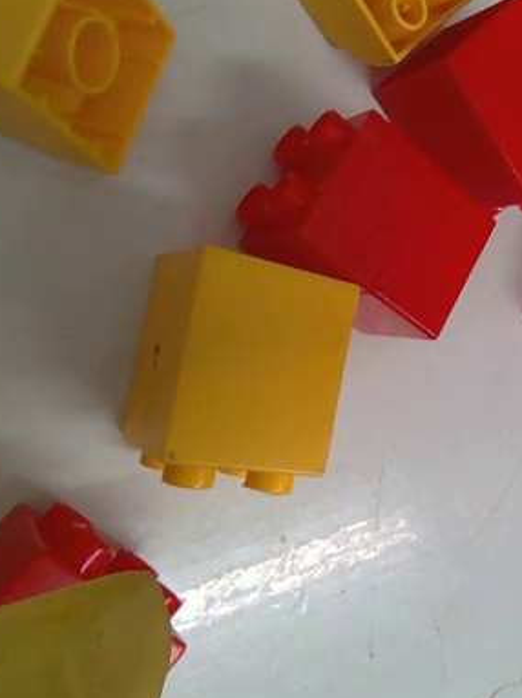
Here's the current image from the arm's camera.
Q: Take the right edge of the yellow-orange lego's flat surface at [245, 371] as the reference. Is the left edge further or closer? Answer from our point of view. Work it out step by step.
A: Normal (right, down, forward): (0.36, 0.07, -0.93)
Result: Closer.
